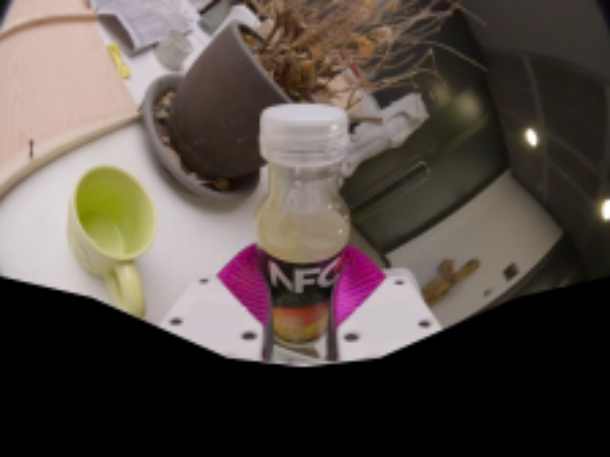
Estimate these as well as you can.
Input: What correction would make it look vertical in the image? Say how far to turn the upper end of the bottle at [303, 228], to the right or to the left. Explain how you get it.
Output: Ends: upper [309, 106]; lower [298, 347]
Result: Turn it 3° left.
